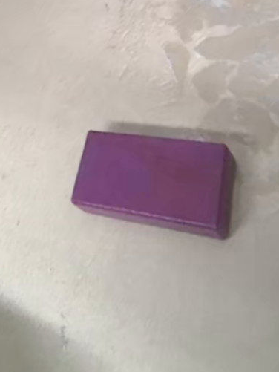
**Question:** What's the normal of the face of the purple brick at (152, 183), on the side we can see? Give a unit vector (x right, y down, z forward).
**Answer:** (-0.34, -0.28, -0.90)

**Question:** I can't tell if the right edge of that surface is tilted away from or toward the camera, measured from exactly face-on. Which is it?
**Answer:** toward the camera

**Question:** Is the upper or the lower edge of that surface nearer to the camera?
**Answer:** the lower edge

